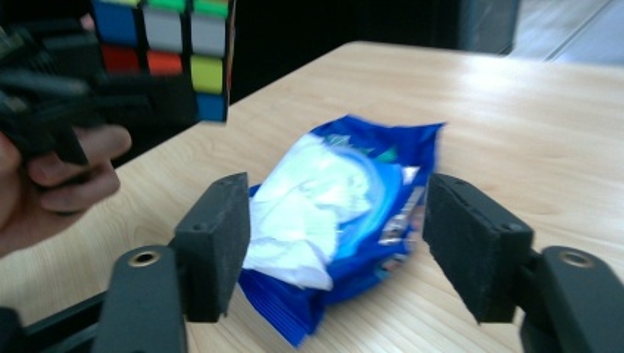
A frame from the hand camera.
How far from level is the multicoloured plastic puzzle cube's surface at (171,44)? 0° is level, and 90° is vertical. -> 87 deg
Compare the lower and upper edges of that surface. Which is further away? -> The lower edge
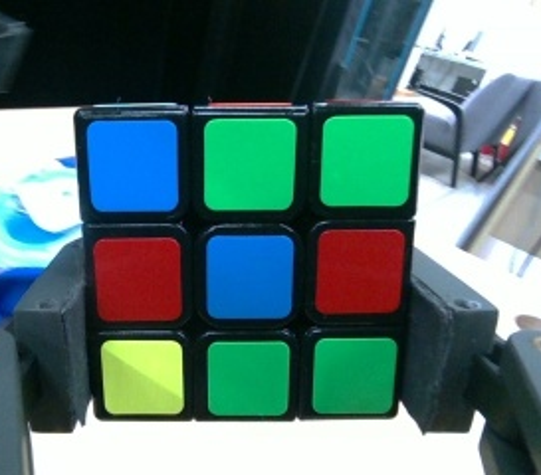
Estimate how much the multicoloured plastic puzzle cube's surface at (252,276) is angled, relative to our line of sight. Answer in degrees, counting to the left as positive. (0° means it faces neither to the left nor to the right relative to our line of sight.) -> -7
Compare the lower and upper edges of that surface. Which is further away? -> The lower edge
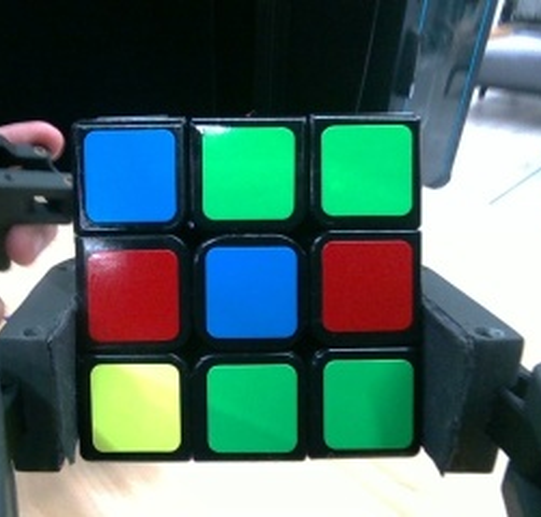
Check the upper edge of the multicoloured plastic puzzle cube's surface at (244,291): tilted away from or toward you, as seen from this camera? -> Toward me
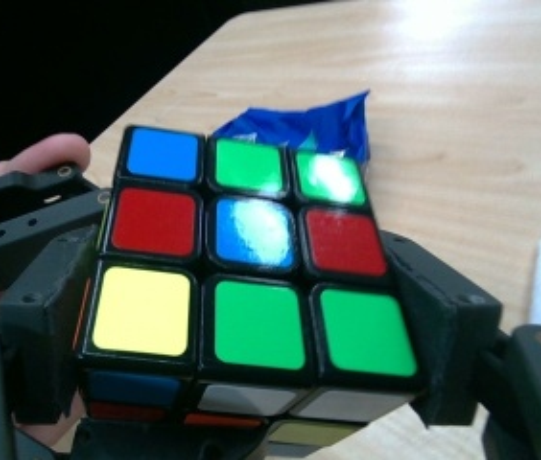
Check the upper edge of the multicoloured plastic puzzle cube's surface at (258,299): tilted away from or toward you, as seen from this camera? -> Away from me
